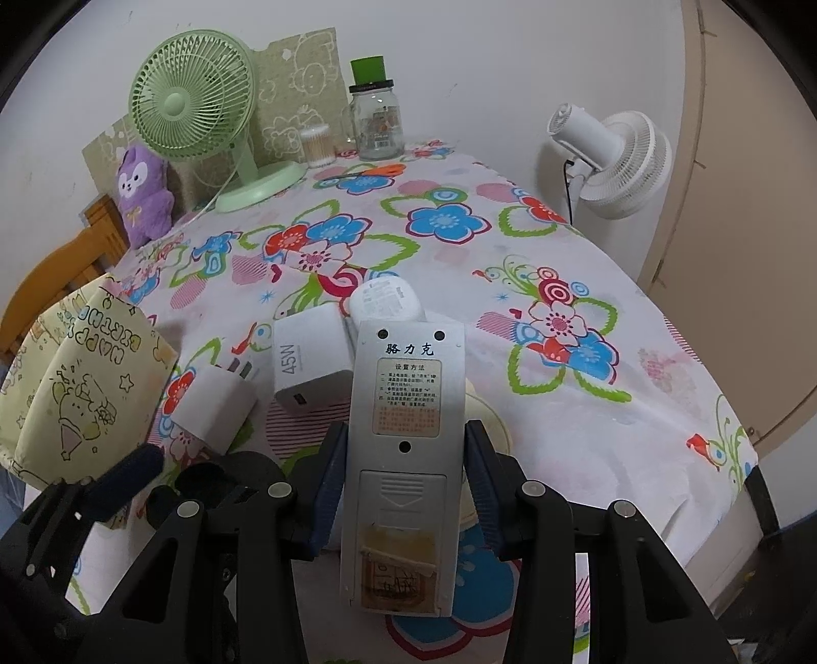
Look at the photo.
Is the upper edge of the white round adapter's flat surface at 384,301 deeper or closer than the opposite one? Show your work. Normal (right, down, forward): [-0.12, -0.65, -0.75]
Result: deeper
